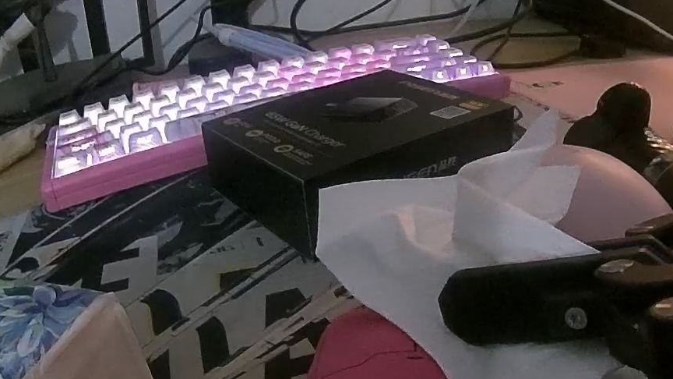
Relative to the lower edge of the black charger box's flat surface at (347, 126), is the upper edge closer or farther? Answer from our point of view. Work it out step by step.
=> Normal (right, down, forward): x=-0.08, y=-0.89, z=-0.45
Result: Farther.
